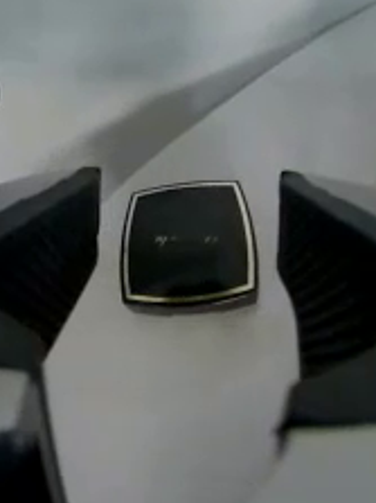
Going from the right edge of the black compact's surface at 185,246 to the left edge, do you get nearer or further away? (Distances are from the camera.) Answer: further away
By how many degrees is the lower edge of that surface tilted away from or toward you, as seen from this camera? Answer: toward me by 23°
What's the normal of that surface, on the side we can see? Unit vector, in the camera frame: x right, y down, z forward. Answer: x=-0.14, y=-0.38, z=-0.91
